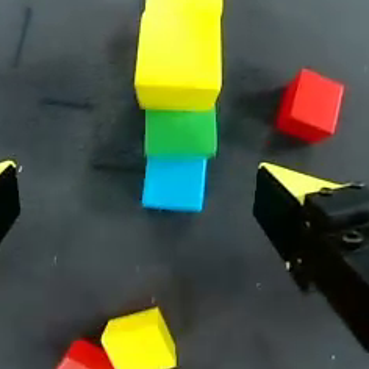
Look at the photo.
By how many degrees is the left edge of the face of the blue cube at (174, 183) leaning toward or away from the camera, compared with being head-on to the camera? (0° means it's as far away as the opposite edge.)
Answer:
3° toward
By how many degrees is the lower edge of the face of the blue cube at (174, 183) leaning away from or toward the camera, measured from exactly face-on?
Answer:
3° away
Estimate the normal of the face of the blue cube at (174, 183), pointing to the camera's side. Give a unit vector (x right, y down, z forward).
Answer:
[0.09, 0.06, -0.99]
